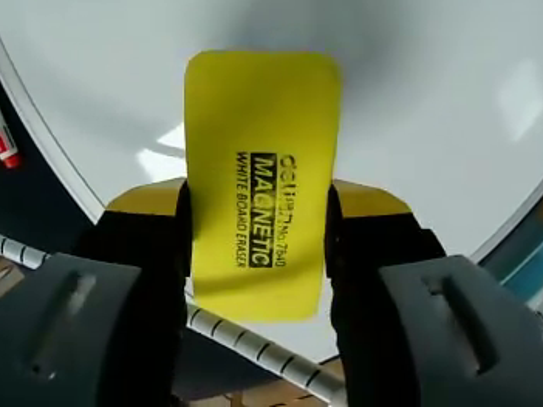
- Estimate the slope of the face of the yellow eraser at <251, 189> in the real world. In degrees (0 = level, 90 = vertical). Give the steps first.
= Normal (right, down, forward): [0.03, 0.43, -0.90]
Up: [0.07, 0.47, -0.88]
Result: 3 deg.
